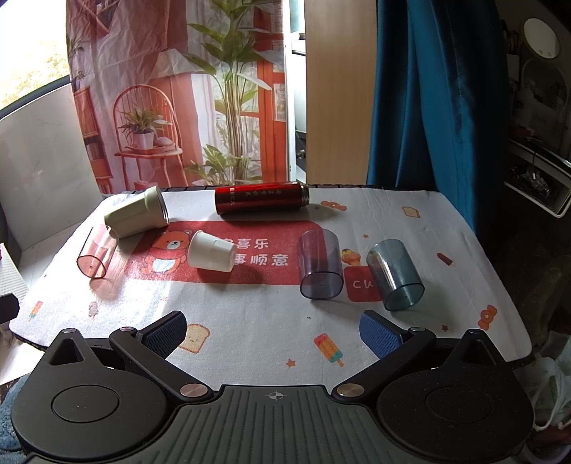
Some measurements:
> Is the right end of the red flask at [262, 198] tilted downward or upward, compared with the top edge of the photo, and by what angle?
4° up.
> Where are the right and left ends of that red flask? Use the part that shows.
[309, 195] and [214, 202]
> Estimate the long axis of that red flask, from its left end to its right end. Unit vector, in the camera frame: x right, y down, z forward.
x=0.99, y=-0.08, z=0.11
